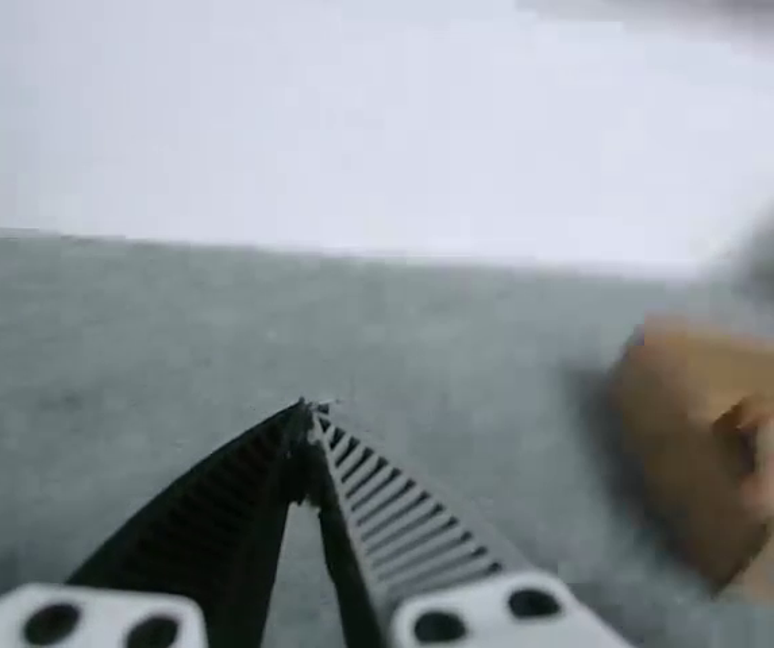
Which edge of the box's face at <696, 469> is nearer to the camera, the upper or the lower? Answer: The lower edge.
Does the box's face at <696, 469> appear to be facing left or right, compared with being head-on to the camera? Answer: Left.
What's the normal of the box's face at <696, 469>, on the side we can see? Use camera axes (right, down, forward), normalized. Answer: x=-0.98, y=-0.15, z=-0.09
